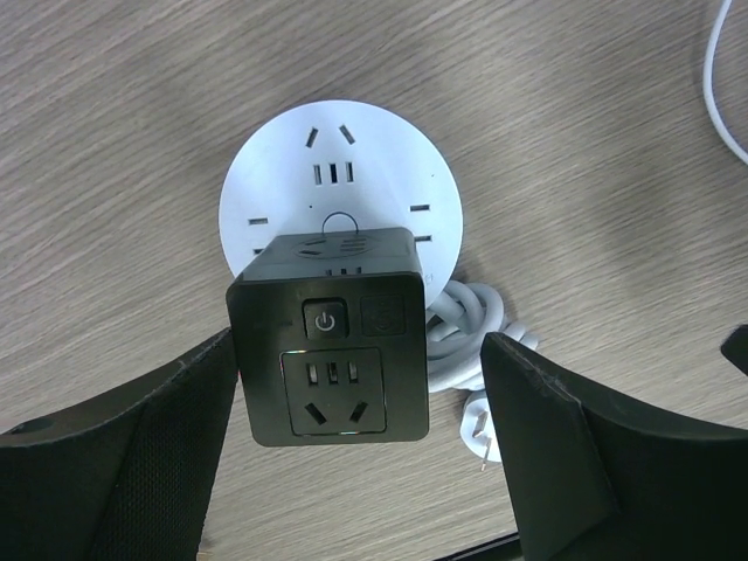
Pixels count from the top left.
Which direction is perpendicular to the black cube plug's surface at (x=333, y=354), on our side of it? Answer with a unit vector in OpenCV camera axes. [-0.04, 0.32, -0.95]
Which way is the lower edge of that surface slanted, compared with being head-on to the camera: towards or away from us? away from us
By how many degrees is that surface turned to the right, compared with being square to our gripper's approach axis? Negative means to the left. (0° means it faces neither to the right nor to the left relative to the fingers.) -3
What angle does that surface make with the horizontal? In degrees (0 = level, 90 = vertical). 2°
